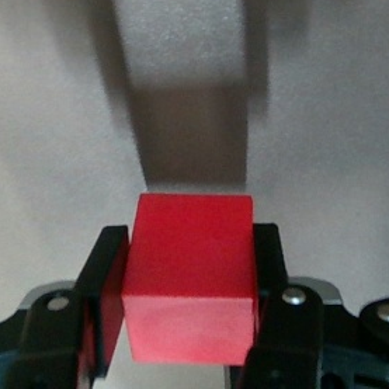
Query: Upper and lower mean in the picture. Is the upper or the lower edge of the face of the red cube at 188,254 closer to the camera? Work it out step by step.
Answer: Normal (right, down, forward): x=-0.07, y=-0.70, z=-0.71
Result: the lower edge
